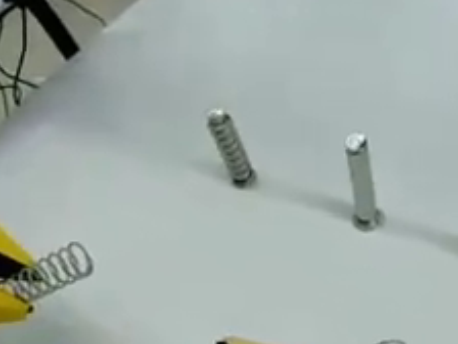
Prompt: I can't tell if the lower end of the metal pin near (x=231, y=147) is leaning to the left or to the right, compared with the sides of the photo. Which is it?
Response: to the right

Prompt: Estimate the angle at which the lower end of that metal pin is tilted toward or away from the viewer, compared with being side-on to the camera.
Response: 37 degrees away from the viewer

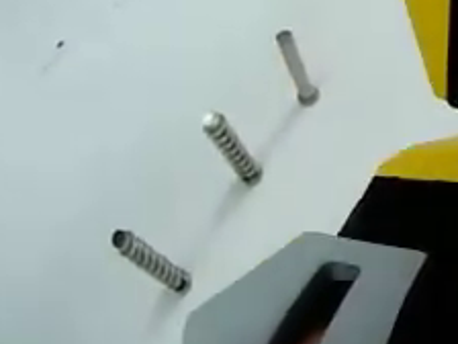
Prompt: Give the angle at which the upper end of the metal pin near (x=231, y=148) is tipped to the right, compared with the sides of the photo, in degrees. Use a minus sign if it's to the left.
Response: -36

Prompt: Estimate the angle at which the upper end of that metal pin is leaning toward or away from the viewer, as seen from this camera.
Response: 47 degrees toward the viewer

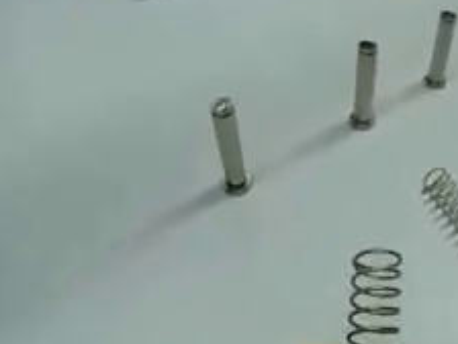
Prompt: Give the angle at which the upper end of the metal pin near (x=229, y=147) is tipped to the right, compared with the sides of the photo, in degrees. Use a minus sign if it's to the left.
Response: -12

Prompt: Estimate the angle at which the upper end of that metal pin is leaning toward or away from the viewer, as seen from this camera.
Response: 44 degrees toward the viewer

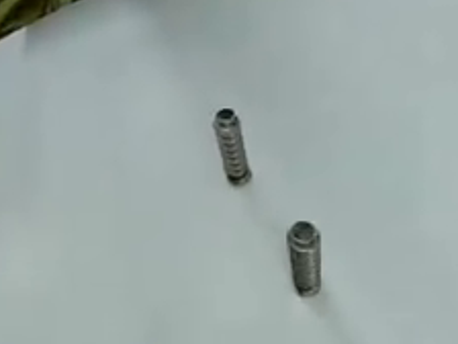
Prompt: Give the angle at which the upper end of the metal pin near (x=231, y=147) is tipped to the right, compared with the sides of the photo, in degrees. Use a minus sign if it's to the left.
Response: -13

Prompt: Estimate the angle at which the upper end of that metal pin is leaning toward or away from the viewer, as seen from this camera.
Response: 47 degrees toward the viewer

